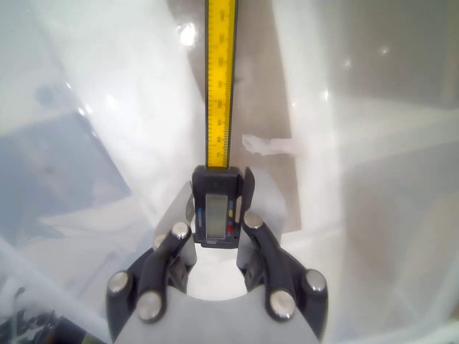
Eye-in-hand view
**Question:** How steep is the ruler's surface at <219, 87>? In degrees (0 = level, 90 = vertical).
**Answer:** 2 deg.

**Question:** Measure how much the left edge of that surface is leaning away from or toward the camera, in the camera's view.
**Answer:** Away by 4 deg.

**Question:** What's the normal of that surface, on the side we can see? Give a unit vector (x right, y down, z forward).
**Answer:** x=-0.01, y=0.39, z=-0.92

